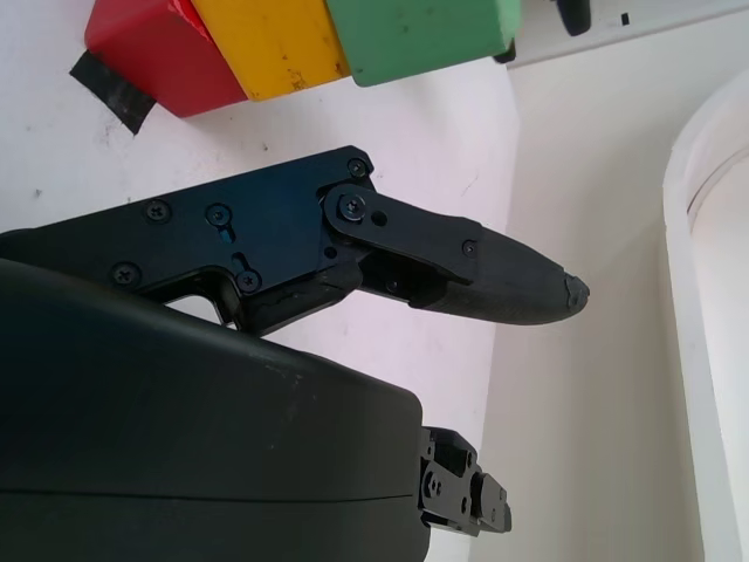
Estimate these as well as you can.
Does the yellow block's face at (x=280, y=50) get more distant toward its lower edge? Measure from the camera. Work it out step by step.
Normal (right, down, forward): [-0.25, 0.77, -0.59]
Result: yes
